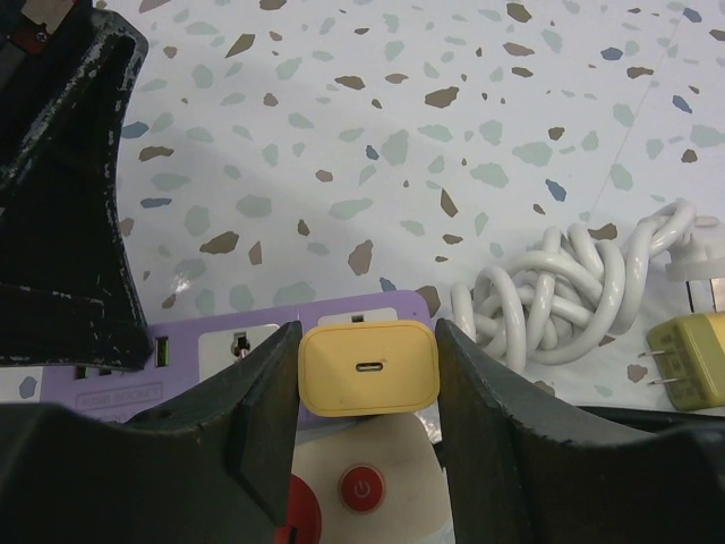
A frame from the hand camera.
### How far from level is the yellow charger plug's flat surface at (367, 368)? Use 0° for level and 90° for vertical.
5°.

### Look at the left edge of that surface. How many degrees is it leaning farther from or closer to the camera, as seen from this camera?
0°.

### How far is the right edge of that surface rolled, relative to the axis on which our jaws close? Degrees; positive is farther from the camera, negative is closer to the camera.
1

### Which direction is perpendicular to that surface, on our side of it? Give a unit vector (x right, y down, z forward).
(-0.01, -0.32, -0.95)

